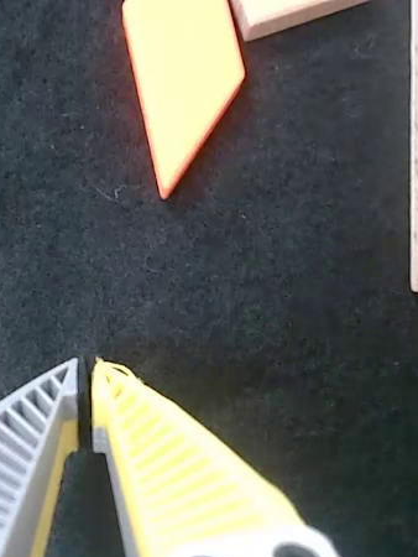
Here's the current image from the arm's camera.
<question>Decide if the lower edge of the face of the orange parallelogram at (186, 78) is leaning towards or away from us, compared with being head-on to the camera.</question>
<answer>Towards.</answer>
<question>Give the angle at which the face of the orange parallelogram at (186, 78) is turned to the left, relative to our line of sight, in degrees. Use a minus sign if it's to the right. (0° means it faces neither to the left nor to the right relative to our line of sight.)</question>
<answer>-4</answer>
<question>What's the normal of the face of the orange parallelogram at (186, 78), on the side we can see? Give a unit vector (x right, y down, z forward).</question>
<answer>[0.11, -0.10, -0.99]</answer>
